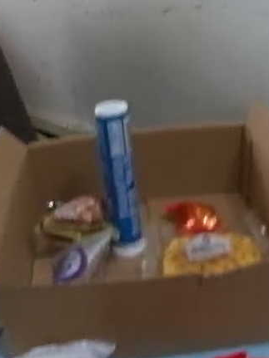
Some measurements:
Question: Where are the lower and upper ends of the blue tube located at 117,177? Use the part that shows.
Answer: 130,255 and 107,100

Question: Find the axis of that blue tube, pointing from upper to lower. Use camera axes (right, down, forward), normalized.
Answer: (0.12, 0.89, 0.45)

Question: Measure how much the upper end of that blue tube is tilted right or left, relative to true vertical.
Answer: 3° left.

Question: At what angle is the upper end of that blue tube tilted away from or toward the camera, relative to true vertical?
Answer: 0°.

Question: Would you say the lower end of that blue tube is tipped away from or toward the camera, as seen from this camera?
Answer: Away.

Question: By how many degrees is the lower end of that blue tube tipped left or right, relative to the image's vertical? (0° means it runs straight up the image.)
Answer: 8° right.

